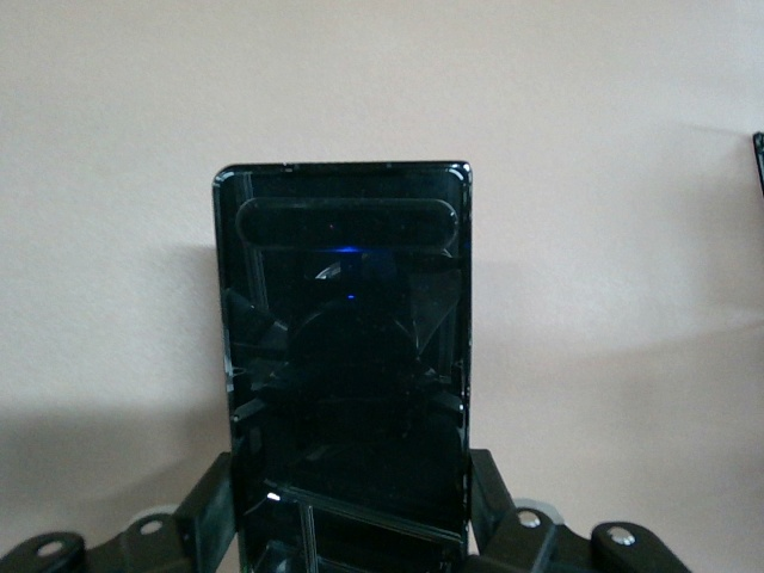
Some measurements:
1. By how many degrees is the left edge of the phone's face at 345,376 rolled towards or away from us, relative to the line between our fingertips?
1 deg away from us
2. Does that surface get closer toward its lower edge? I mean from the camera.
No
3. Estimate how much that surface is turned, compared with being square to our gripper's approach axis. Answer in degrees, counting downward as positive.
3
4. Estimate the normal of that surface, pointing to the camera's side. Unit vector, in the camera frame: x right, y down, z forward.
x=-0.02, y=0.13, z=-0.99
